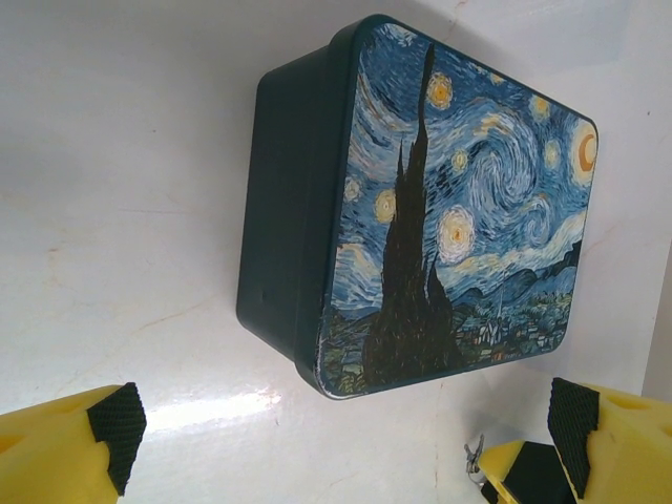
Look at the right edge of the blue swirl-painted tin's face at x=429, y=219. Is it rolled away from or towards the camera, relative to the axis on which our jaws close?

away from the camera

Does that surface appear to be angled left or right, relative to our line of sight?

right

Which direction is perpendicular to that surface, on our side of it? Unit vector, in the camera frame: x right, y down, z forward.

x=0.57, y=0.15, z=-0.81

